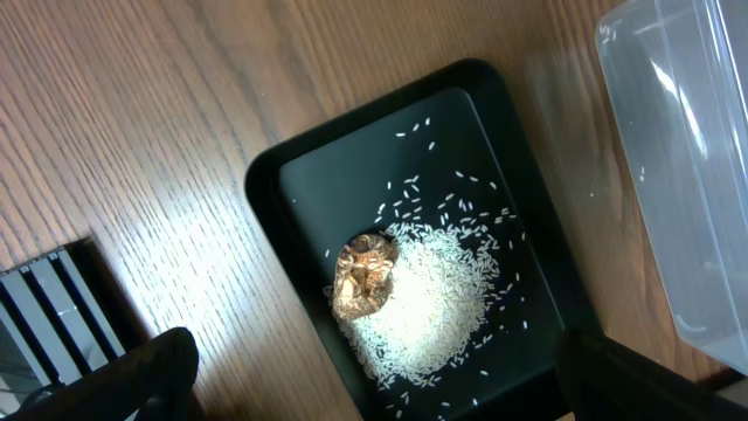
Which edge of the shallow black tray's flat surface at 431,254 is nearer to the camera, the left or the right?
The left edge.
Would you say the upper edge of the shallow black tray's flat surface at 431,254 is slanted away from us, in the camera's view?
No.
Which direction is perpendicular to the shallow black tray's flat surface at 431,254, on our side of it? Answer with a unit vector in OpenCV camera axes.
(0.11, 0.10, -0.99)
